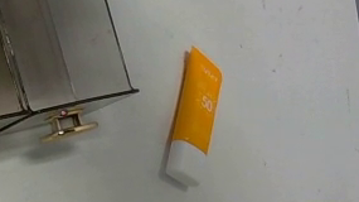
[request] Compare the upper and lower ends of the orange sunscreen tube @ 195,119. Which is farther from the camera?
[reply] Upper.
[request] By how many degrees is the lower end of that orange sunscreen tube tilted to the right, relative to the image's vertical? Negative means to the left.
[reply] -11
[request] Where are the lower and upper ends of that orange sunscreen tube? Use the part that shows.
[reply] 182,184 and 208,48
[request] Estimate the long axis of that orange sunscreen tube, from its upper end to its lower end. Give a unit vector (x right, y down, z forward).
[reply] x=-0.16, y=0.82, z=-0.55
